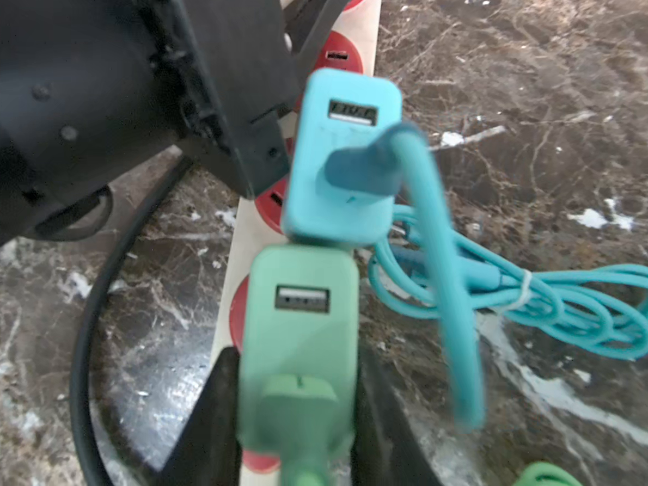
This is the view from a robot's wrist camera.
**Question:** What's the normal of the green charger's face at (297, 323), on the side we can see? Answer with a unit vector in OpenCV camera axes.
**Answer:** x=0.08, y=-0.09, z=-0.99

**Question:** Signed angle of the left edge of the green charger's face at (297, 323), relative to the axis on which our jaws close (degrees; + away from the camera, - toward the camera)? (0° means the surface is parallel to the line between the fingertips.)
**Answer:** 0

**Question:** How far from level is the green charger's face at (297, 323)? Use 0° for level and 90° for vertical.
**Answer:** 6°

